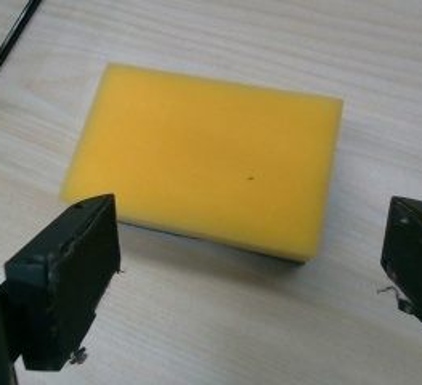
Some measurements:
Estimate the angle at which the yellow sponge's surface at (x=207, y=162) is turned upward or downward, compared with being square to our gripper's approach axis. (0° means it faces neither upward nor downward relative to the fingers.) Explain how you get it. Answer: Normal (right, down, forward): (-0.12, -0.28, -0.95)
Fingers: (0.02, -0.30, 0.96)
Result: 33° up
